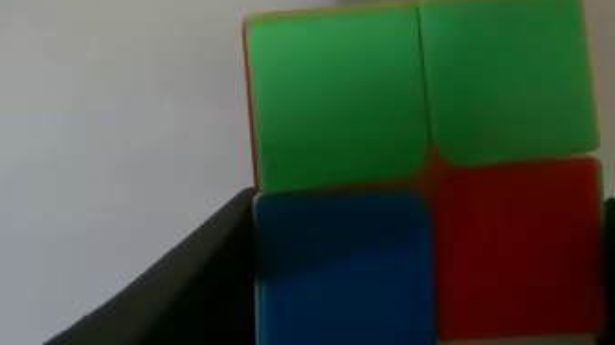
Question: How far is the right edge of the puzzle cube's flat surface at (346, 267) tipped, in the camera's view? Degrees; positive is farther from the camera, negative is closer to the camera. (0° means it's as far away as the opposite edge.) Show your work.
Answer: Normal (right, down, forward): x=-0.16, y=0.13, z=-0.98
Result: -5

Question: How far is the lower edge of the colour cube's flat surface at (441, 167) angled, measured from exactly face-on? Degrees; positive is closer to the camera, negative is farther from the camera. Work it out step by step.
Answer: Normal (right, down, forward): x=-0.17, y=0.05, z=-0.98
Result: -2

